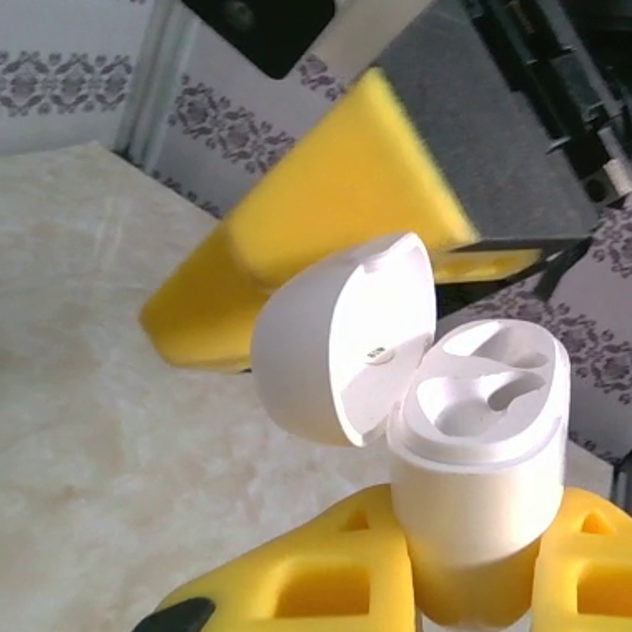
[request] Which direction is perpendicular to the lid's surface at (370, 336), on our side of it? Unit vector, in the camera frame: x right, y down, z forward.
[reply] [0.85, -0.01, -0.53]
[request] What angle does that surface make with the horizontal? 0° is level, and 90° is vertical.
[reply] 55 degrees
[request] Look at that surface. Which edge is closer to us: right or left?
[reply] left
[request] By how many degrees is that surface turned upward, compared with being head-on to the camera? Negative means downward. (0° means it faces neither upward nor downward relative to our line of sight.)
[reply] -1
